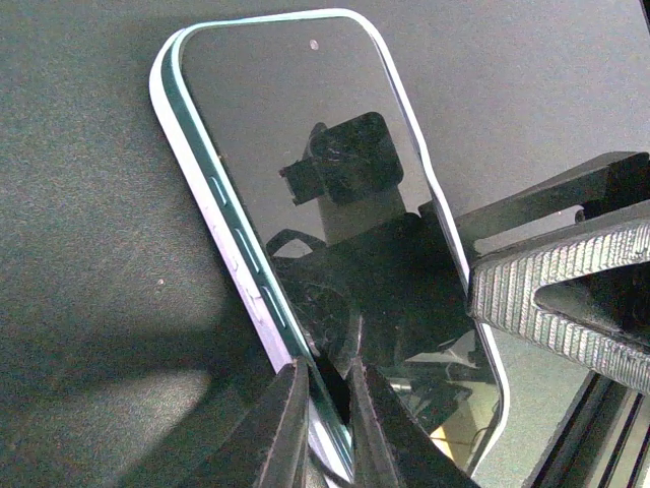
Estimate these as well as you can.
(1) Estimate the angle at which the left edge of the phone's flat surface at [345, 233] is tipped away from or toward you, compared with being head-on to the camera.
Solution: 41 degrees toward
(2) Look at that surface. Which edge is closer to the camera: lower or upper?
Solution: Lower
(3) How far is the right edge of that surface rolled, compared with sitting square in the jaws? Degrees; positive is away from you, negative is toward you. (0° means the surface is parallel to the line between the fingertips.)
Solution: 39
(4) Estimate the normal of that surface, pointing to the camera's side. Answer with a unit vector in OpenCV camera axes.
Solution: (0.61, -0.15, -0.78)
